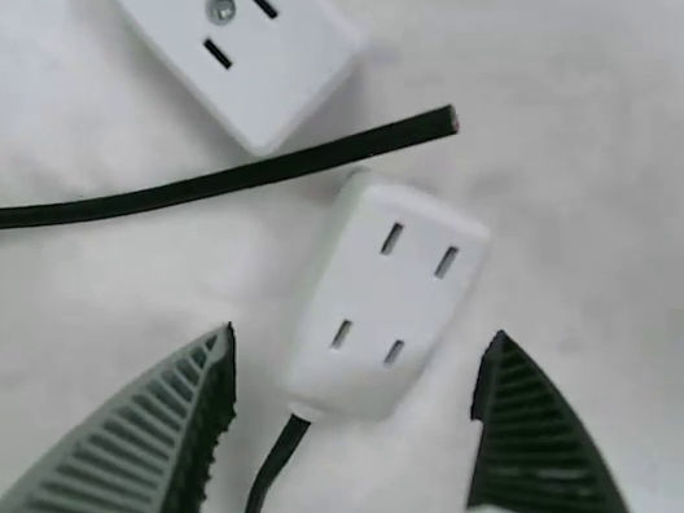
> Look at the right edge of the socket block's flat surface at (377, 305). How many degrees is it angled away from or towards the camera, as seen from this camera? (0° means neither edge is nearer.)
away from the camera by 9 degrees
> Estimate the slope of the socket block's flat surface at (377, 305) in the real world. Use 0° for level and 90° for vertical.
2 degrees
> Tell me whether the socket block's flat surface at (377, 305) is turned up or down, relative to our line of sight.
down
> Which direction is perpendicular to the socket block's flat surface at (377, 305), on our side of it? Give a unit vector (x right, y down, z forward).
(0.09, 0.39, -0.92)
